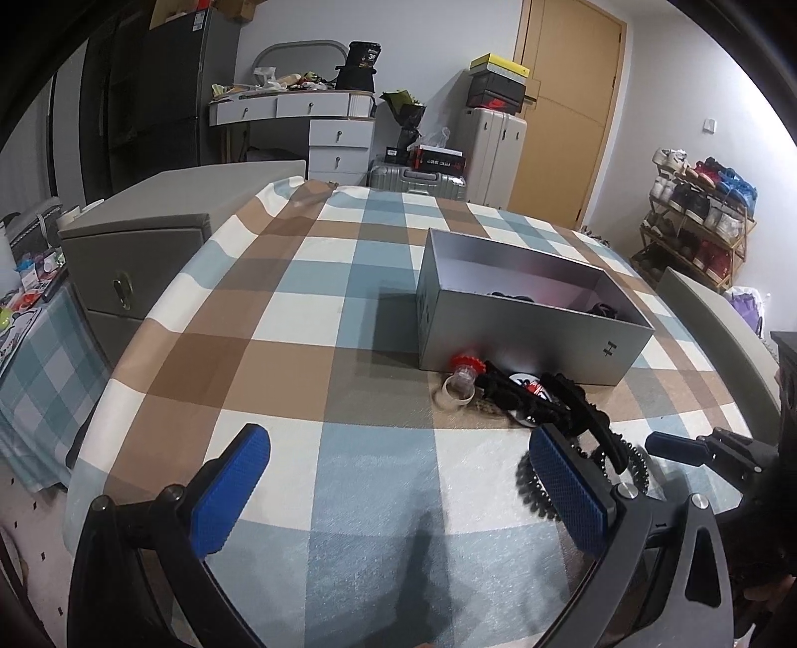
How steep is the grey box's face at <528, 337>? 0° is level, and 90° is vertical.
89°

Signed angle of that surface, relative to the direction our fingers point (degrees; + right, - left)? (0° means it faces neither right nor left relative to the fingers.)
-2

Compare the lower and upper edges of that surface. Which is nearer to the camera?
upper

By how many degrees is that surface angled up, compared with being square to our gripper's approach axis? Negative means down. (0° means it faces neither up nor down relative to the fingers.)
-25

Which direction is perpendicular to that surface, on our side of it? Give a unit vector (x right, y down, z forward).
x=-0.03, y=0.61, z=-0.79

